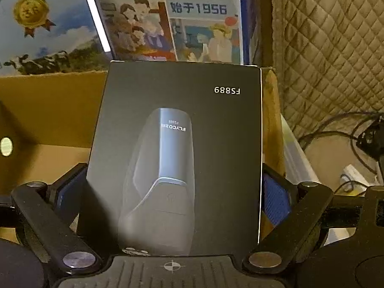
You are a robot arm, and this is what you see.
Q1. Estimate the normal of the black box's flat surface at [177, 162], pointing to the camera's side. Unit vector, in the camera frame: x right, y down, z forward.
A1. [-0.03, -0.33, -0.94]

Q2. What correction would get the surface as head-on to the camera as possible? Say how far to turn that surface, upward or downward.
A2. Turn it downward by 16 degrees.

